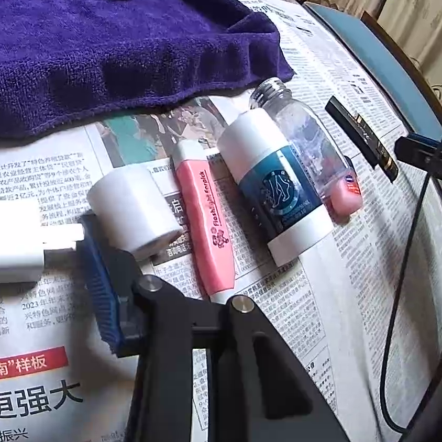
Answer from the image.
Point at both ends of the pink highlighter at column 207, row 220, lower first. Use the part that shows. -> column 224, row 302 and column 182, row 139
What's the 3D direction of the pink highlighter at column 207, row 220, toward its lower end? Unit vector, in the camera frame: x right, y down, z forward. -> [0.29, 0.91, -0.30]
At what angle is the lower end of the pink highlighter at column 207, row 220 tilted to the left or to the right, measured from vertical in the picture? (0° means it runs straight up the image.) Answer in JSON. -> {"direction": "right", "degrees": 14}
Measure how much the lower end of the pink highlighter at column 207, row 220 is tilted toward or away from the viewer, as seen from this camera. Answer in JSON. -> {"direction": "toward", "degrees": 19}
